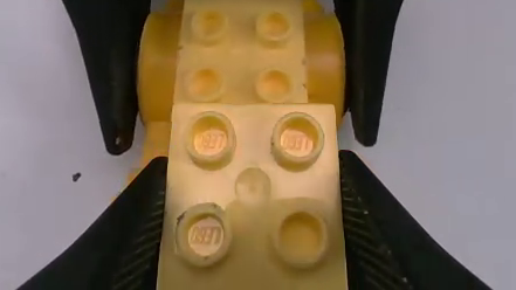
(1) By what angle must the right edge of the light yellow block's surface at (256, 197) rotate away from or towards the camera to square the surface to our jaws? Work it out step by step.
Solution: Normal (right, down, forward): [-0.02, -0.23, -0.97]
Line between the fingertips: [1.00, -0.01, 0.01]
Result: Turn it 1° away from the camera
